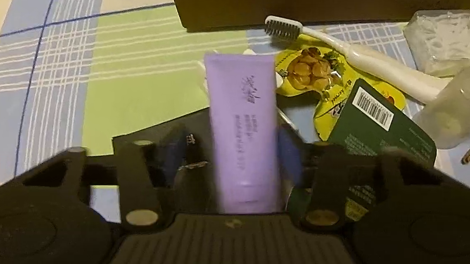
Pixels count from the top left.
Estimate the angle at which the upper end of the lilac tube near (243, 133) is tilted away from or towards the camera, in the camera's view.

12° away.

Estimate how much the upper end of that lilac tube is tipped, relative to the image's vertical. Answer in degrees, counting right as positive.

-5

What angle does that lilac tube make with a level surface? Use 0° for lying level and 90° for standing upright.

5°.

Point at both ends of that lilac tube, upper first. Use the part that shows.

(235, 50) and (251, 215)

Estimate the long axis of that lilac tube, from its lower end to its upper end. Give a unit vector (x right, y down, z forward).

x=-0.08, y=-0.98, z=0.20

